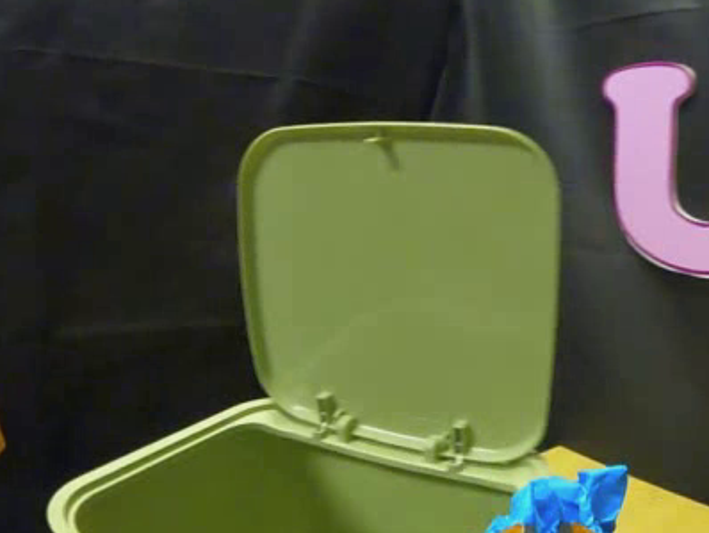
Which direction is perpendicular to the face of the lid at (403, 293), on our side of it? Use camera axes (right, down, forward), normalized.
(-0.55, 0.19, -0.81)
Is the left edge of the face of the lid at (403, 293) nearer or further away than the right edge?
Further away.
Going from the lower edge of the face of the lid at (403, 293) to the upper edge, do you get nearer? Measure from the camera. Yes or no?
Yes.
